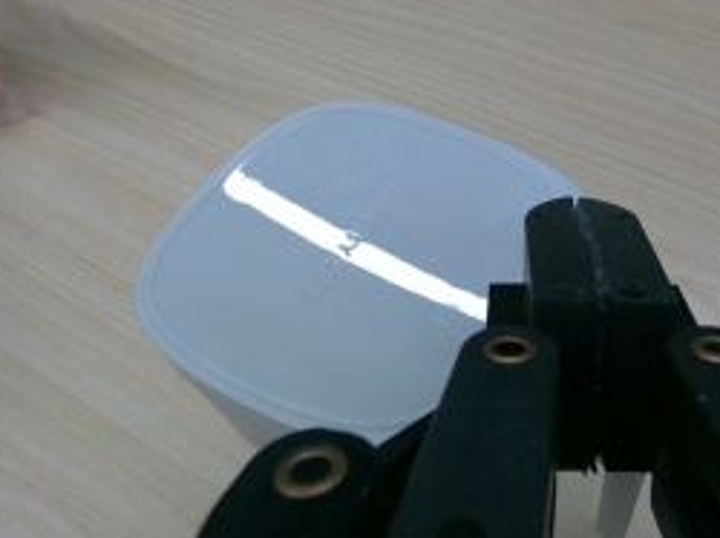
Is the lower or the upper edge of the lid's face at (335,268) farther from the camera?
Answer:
upper
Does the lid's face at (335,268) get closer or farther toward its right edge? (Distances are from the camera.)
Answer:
closer
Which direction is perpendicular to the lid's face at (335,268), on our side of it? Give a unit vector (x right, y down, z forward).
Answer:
x=-0.17, y=-0.55, z=-0.82
